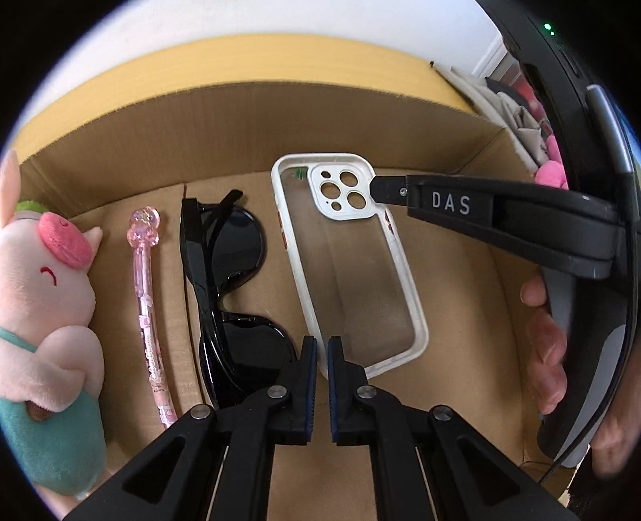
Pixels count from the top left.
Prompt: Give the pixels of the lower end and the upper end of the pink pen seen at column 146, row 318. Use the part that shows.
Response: column 172, row 427 and column 144, row 206

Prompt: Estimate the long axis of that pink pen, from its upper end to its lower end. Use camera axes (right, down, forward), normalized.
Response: [0.22, 0.95, -0.24]

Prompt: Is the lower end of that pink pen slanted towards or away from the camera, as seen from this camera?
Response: towards

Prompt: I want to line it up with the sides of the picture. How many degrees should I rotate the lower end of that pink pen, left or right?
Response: turn it left by 7°

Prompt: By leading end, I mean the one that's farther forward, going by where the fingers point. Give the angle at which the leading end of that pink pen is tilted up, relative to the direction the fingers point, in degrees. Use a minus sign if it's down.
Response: 64

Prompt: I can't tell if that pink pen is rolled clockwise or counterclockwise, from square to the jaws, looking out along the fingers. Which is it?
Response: counterclockwise

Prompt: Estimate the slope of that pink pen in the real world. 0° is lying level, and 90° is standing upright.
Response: 4°

